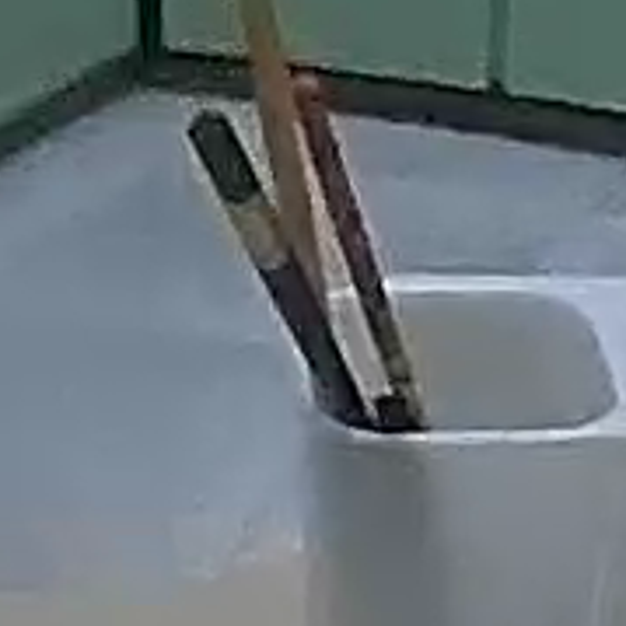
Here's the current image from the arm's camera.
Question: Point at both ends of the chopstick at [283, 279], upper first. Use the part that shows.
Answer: [198, 107] and [368, 451]

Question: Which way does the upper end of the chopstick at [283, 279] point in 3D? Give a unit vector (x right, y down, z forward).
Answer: (-0.31, -0.62, -0.72)

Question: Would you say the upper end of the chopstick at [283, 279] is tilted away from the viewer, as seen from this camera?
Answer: no

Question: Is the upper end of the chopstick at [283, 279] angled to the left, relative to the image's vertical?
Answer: yes

